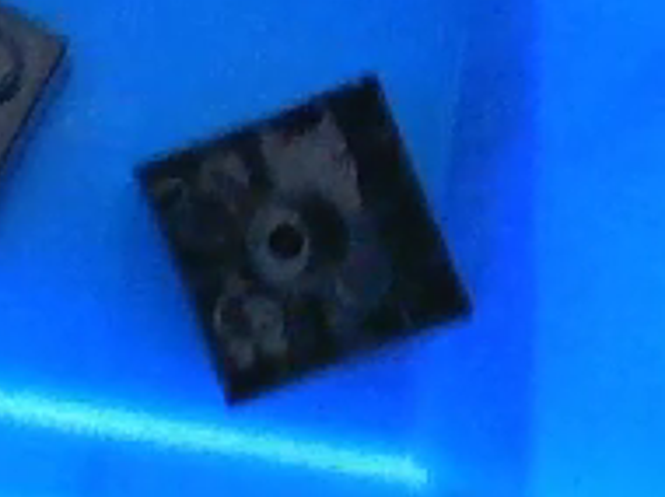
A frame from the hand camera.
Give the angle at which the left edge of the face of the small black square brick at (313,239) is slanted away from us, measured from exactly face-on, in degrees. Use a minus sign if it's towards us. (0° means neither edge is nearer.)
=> -6
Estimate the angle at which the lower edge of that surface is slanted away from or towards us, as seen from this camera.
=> towards us by 2°
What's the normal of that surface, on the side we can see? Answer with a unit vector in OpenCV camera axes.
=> x=0.12, y=-0.03, z=-0.99
